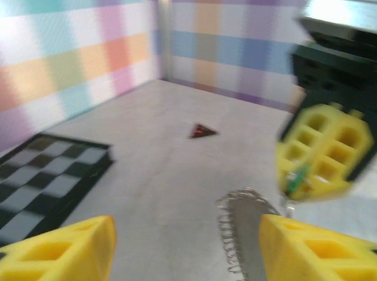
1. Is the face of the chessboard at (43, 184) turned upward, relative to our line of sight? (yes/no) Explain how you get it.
Normal (right, down, forward): x=0.00, y=-0.82, z=-0.57
Result: Yes.
